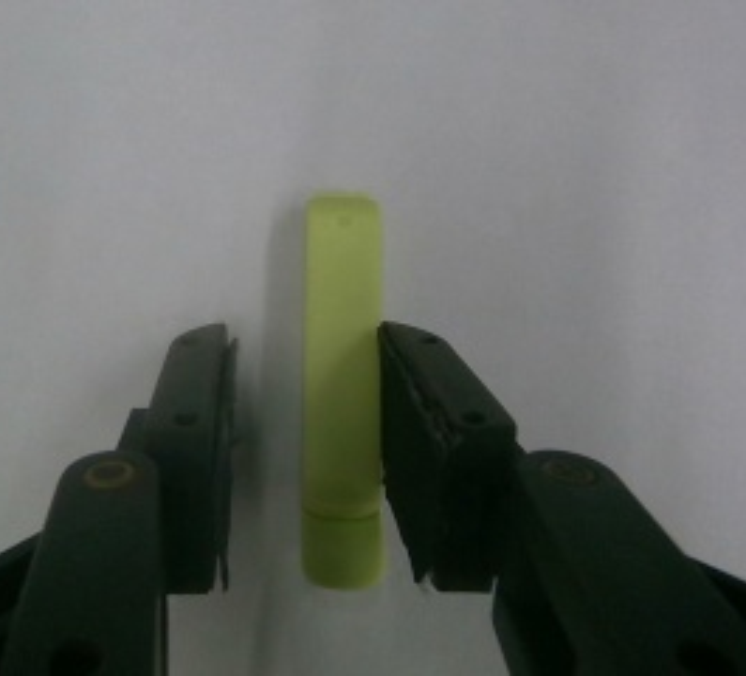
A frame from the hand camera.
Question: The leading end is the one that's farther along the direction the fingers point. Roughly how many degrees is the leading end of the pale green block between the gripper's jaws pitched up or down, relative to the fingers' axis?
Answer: 58 degrees up

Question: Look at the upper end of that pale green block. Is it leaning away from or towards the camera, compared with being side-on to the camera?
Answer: away

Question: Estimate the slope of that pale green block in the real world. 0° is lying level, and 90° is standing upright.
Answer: 3 degrees

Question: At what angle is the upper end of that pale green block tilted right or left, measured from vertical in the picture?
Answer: 0 degrees

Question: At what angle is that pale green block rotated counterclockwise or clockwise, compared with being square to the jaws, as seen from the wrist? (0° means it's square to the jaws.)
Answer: 2 degrees clockwise

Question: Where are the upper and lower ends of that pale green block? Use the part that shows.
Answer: [342, 194] and [342, 586]

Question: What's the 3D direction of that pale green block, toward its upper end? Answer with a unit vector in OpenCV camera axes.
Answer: [-0.01, -0.97, 0.23]

